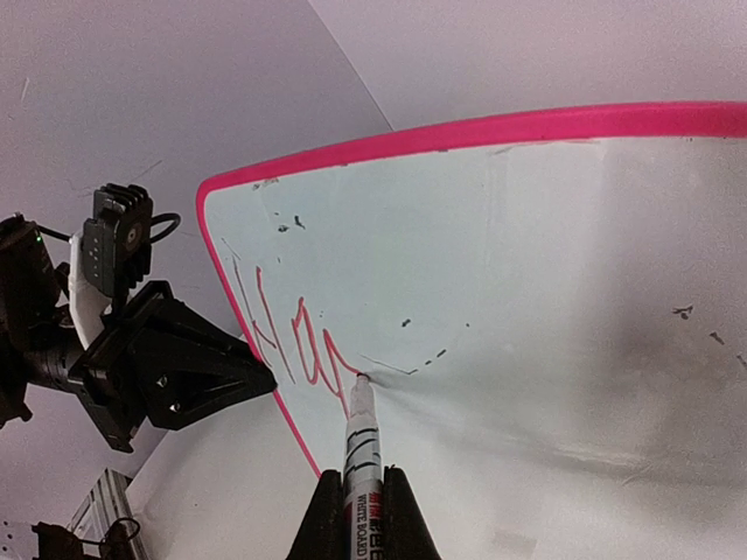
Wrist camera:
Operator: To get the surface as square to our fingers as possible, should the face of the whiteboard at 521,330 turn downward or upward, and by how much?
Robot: turn it 10 degrees up
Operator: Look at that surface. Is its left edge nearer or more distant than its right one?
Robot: more distant
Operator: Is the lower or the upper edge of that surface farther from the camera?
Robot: lower
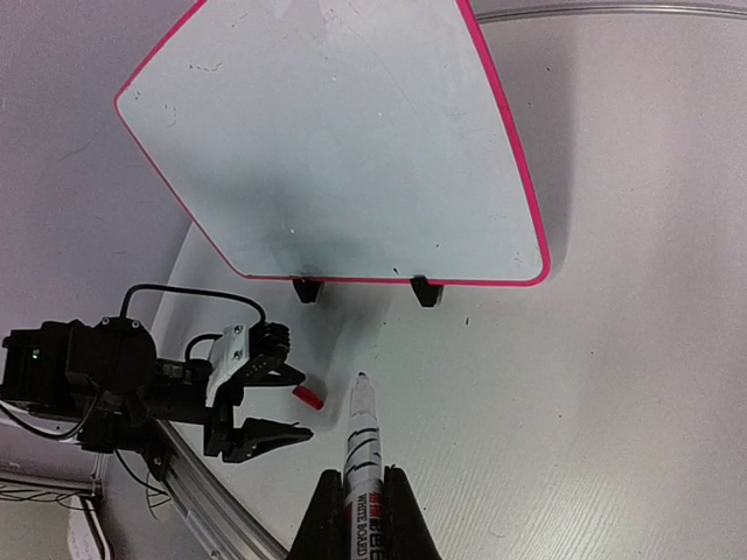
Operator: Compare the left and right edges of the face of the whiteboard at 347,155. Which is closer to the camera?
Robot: right
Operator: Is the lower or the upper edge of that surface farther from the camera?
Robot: lower
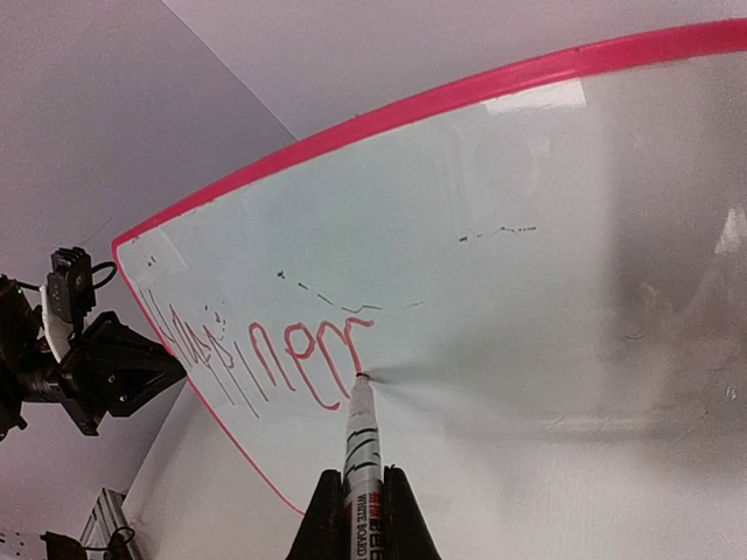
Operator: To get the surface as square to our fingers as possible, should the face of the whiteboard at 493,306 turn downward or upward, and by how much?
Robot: turn it 11 degrees up
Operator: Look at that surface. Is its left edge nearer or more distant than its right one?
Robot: more distant
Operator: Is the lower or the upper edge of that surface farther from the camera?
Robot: lower
